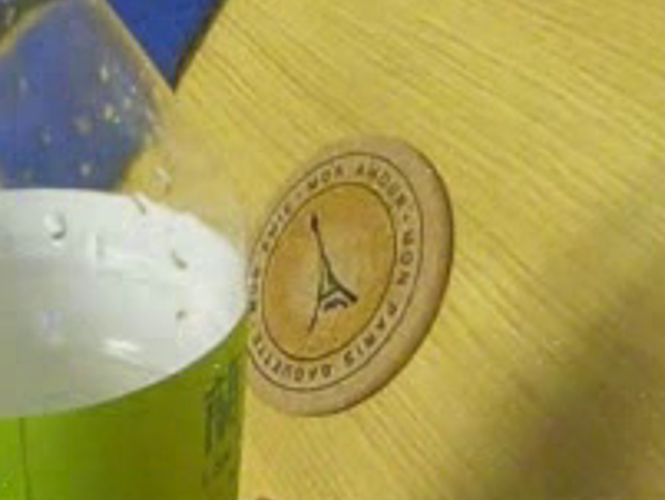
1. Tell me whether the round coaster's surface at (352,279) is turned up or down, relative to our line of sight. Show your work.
Normal (right, down, forward): x=-0.68, y=-0.26, z=-0.69
Result: up
